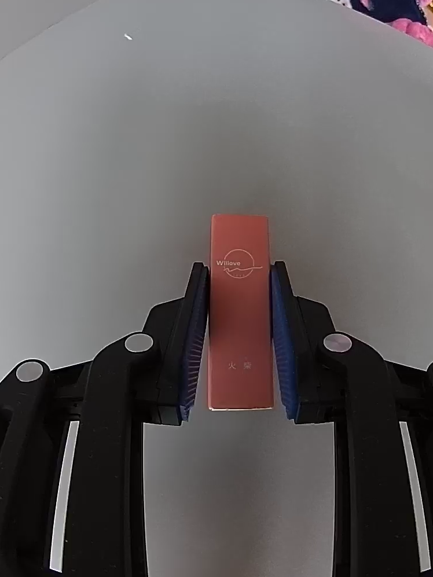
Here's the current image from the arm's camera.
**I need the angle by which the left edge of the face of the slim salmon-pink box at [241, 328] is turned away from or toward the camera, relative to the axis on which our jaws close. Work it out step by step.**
Normal (right, down, forward): [-0.03, -0.17, -0.98]
Line between the fingertips: [1.00, 0.01, -0.05]
Result: toward by 1 deg

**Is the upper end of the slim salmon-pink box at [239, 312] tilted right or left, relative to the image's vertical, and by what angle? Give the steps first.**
Ends: upper [238, 214]; lower [240, 410]
Result: left by 1 deg

